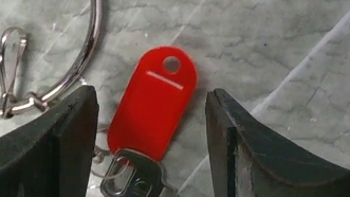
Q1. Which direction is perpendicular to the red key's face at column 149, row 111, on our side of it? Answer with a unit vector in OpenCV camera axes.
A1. x=-0.18, y=0.20, z=-0.96

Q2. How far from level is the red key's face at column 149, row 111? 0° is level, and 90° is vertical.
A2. 5°

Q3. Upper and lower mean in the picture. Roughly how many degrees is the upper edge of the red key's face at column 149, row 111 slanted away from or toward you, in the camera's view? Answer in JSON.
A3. {"direction": "toward", "degrees": 14}

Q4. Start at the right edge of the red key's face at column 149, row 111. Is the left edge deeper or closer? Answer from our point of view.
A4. deeper

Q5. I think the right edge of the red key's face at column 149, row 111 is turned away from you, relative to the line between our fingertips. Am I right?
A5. nope

